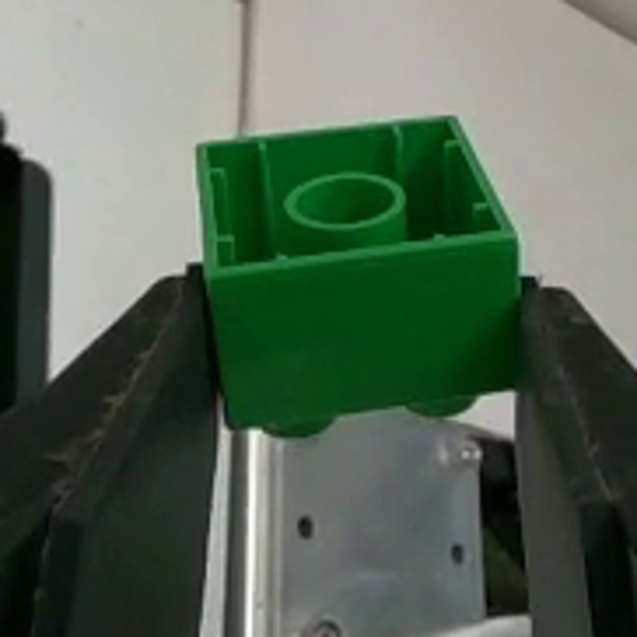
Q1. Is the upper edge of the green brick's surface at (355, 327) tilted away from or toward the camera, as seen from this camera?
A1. Toward

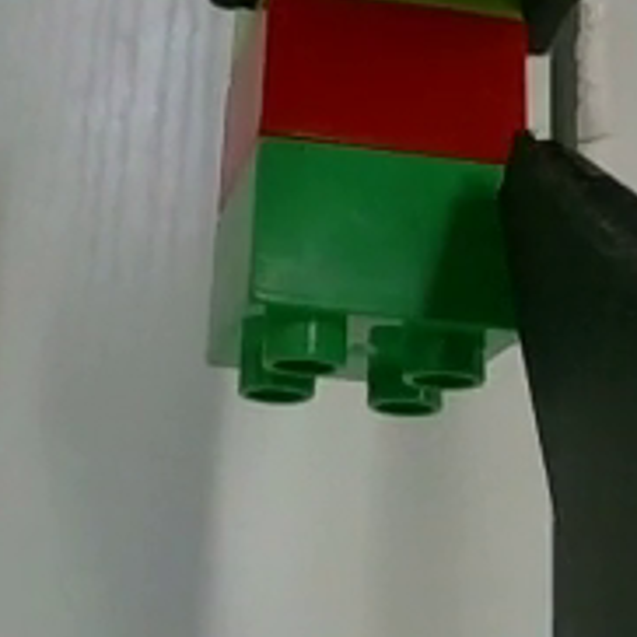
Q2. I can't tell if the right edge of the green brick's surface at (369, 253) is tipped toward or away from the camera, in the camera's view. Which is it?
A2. Away

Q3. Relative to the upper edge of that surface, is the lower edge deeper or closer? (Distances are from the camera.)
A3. Closer

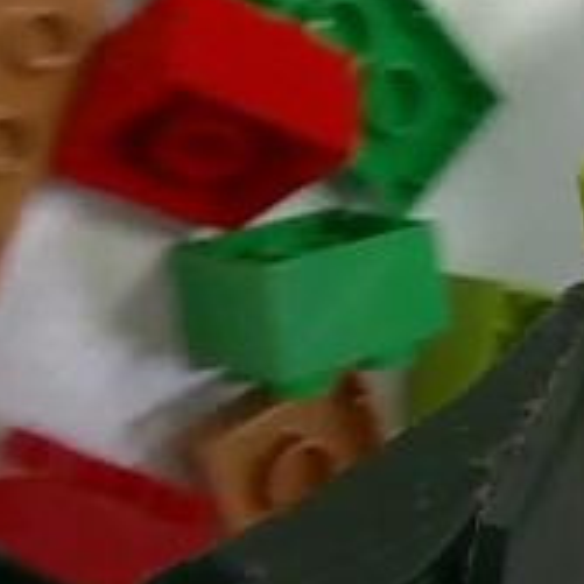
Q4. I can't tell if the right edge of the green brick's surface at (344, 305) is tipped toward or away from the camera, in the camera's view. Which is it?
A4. Away

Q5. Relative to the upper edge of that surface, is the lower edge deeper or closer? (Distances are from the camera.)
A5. Deeper

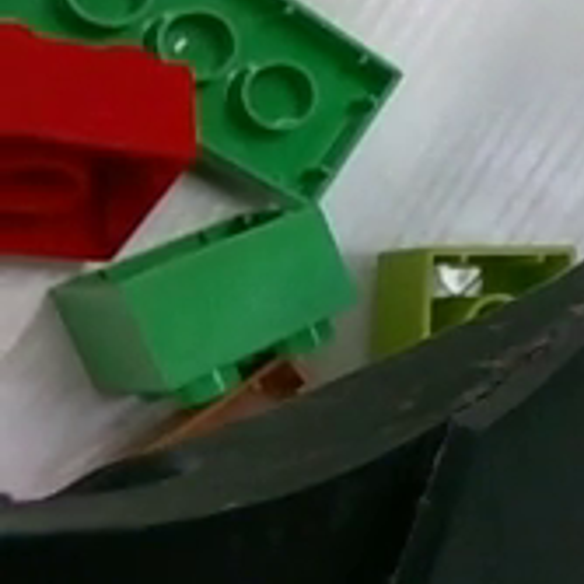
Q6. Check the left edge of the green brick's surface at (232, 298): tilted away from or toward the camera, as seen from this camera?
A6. Toward

